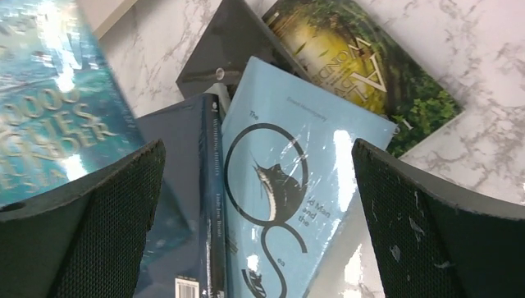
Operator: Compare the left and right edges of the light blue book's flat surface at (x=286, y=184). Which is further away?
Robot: The left edge.
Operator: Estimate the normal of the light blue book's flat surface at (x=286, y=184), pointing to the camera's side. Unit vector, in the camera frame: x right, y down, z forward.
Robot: [-0.54, -0.01, -0.84]
